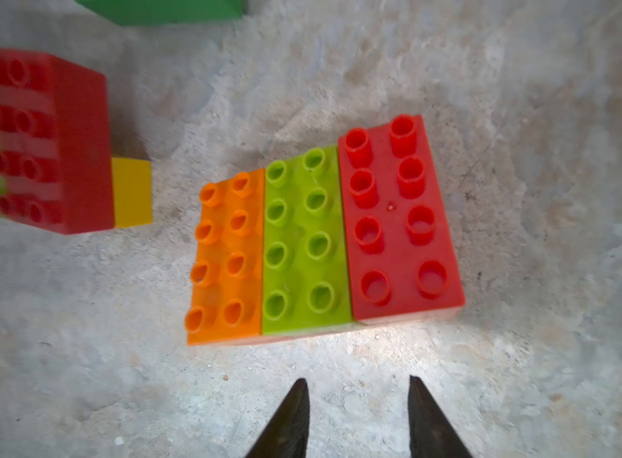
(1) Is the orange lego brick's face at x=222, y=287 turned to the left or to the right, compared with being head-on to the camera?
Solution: to the left
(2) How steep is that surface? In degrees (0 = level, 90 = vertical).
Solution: 28°
